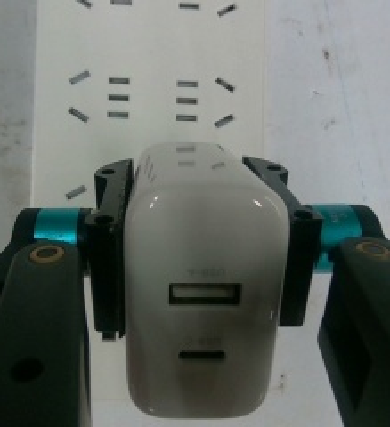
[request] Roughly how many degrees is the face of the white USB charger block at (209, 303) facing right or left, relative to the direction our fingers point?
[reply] 0 degrees
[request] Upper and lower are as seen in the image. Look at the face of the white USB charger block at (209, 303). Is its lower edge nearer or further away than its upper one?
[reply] further away
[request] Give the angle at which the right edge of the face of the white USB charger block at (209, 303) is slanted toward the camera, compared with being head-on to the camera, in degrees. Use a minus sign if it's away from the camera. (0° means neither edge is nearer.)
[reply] -8
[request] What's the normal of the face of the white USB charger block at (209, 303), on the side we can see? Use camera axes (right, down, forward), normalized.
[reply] [0.09, 0.29, -0.95]
